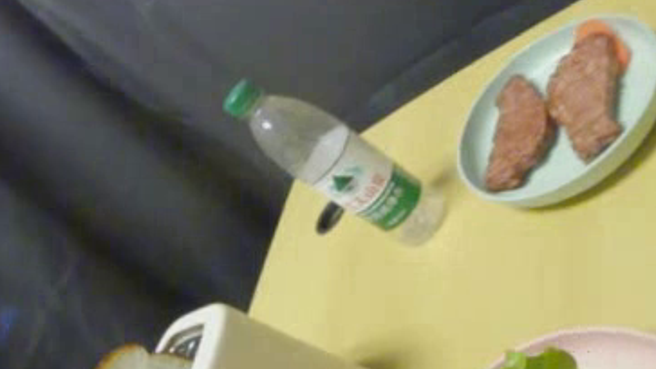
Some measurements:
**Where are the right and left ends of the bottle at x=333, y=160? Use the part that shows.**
x=435, y=231 and x=232, y=88

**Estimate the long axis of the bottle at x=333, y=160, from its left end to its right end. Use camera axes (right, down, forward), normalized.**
(0.76, 0.59, 0.28)

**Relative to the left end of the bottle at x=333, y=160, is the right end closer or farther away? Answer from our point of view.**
Farther away

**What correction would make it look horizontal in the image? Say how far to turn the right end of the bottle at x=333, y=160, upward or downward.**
Turn it 35 degrees upward

